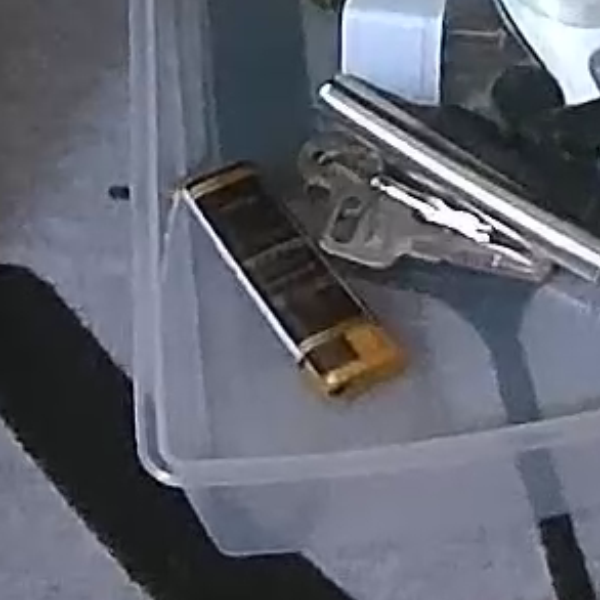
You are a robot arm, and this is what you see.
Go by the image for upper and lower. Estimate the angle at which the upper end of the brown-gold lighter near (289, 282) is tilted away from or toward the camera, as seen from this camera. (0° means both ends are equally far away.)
30° away from the camera
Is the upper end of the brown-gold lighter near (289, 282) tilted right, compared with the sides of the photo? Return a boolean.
false
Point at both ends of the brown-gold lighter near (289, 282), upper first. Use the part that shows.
(209, 172) and (374, 388)
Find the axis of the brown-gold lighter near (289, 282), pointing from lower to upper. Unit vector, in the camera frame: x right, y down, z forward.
(-0.49, -0.72, 0.49)
